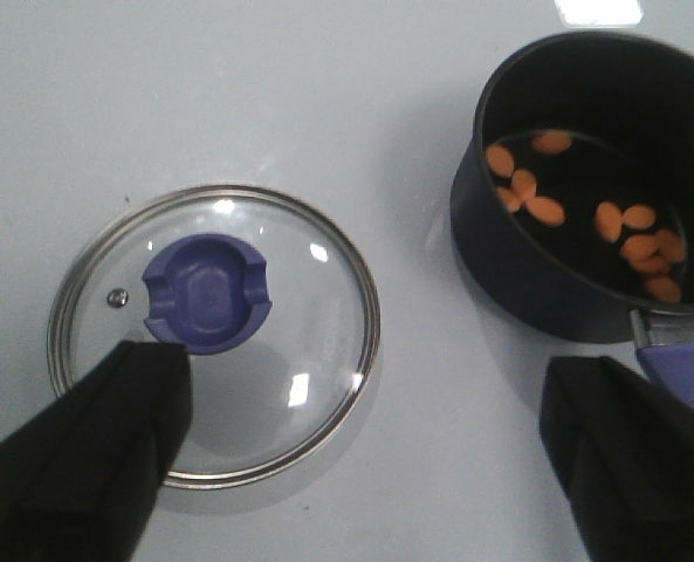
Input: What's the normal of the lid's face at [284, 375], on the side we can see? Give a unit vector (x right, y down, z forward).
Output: x=0.08, y=-0.37, z=-0.92
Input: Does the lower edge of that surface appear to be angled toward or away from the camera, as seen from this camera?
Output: Toward
